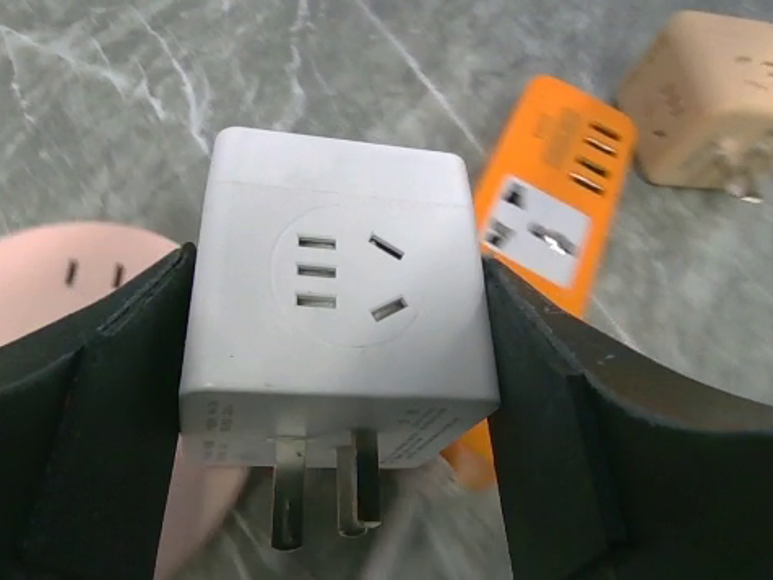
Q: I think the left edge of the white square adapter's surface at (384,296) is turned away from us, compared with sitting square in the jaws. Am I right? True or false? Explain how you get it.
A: Normal (right, down, forward): (0.25, -0.42, -0.87)
Line between the fingertips: (1.00, 0.01, 0.02)
Result: false
